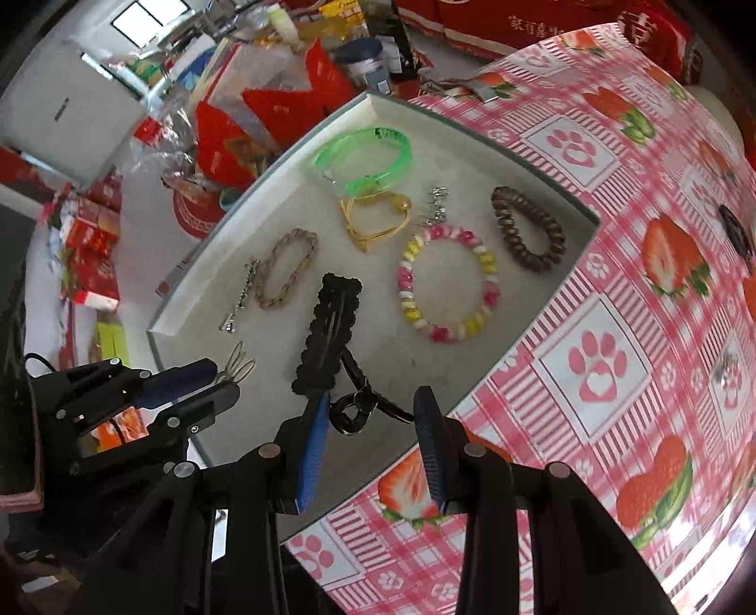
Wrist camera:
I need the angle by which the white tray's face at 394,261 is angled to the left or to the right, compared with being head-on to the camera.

left by 13°

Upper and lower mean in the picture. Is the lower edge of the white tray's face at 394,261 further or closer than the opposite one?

closer

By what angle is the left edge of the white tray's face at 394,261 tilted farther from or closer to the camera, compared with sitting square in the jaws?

farther by 17°

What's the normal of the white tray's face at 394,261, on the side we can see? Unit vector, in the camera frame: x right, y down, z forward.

[-0.26, -0.22, -0.94]

